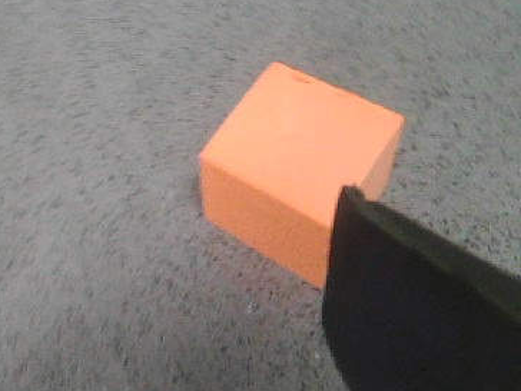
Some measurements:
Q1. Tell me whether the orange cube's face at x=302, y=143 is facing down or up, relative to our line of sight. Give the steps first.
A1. Normal (right, down, forward): x=0.03, y=-0.49, z=-0.87
Result: up

